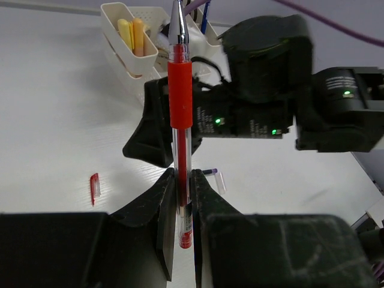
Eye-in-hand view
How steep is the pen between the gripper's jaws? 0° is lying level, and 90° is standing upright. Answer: 54 degrees.
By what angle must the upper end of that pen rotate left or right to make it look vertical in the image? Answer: Turn it 1 degree right.
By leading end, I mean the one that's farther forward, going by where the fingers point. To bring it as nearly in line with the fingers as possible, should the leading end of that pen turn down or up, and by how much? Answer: Turn it 69 degrees down.
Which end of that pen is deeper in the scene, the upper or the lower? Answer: The lower end.
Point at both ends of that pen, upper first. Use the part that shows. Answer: (178, 0) and (184, 248)
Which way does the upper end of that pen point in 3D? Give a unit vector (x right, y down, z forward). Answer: x=0.00, y=-0.87, z=-0.48
